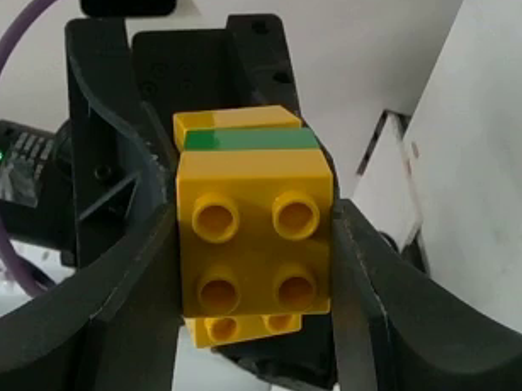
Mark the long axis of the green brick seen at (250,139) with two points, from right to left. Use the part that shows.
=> (317,138) and (184,140)
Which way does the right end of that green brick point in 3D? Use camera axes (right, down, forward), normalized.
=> [1.00, -0.02, -0.02]
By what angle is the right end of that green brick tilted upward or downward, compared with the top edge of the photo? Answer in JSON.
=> {"direction": "up", "degrees": 1}
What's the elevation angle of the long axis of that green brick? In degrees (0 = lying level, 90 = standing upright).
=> 73°
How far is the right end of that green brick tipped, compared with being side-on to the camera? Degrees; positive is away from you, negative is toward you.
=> -2
